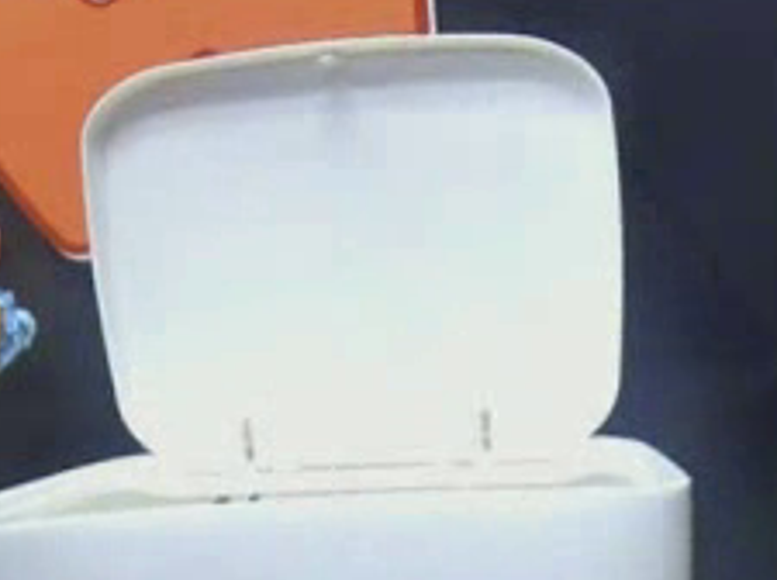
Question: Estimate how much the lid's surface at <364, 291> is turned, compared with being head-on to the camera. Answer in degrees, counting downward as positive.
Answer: 1

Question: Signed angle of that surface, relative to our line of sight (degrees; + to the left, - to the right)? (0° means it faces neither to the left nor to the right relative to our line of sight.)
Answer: 11

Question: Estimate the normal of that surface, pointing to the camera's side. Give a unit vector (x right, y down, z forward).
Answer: x=-0.18, y=0.02, z=-0.98

